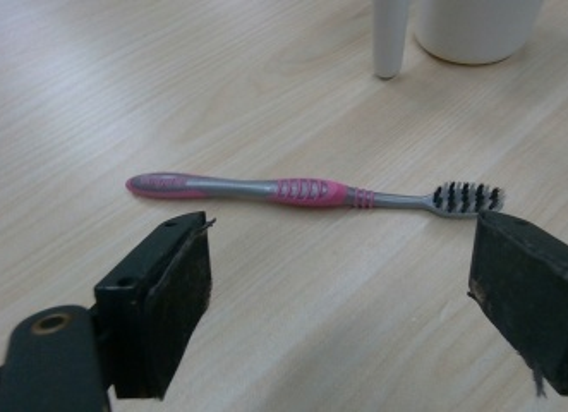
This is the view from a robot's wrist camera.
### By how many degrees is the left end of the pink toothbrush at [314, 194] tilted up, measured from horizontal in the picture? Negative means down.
4

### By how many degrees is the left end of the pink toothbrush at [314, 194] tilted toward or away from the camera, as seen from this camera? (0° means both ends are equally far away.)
9 deg away

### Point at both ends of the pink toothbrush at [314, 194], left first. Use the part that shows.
[126, 180] and [503, 207]

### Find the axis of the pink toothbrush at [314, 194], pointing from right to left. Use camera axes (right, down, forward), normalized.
(-0.98, -0.07, 0.21)

